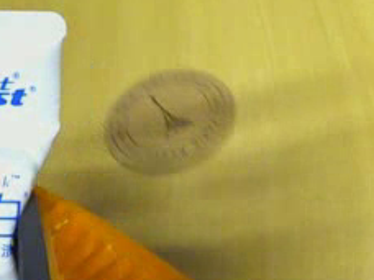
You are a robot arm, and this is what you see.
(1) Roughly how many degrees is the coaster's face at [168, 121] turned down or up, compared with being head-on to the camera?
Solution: 31 degrees up.
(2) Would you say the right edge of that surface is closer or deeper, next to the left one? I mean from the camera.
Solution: Closer.
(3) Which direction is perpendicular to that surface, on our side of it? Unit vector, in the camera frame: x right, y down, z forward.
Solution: (-0.22, -0.47, -0.86)
